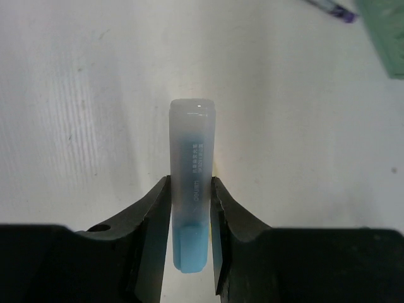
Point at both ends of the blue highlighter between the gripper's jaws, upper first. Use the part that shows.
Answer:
x=191, y=99 and x=190, y=273
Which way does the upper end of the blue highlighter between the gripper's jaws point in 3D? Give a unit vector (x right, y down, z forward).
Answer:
x=0.02, y=-0.97, z=-0.25
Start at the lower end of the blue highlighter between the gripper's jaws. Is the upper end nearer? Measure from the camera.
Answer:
Yep.
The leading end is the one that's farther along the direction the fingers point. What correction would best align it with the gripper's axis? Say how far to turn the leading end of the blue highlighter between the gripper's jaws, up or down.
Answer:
Turn it down by 54 degrees.
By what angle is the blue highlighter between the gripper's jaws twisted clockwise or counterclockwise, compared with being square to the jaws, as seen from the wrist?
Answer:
Clockwise by 1 degree.
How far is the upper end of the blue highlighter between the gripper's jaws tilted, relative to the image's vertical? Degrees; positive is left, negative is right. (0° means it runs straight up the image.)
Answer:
0
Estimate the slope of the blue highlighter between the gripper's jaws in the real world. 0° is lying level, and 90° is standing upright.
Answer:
1 degree.
